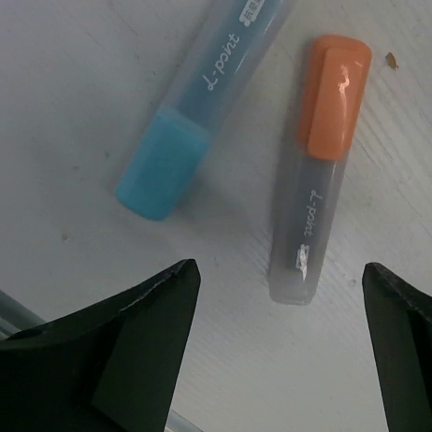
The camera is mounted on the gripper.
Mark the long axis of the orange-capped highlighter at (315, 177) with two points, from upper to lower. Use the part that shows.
(346, 37) and (287, 304)
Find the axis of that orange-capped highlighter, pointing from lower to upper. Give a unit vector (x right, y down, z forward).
(0.08, -0.89, -0.45)
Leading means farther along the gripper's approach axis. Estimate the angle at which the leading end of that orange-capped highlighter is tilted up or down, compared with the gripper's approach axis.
Up by 66 degrees.
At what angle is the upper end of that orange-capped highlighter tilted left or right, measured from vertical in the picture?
Right by 12 degrees.
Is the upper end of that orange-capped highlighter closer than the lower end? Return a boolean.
True
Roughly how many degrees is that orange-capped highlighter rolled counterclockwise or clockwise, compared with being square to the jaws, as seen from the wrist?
Clockwise by 11 degrees.
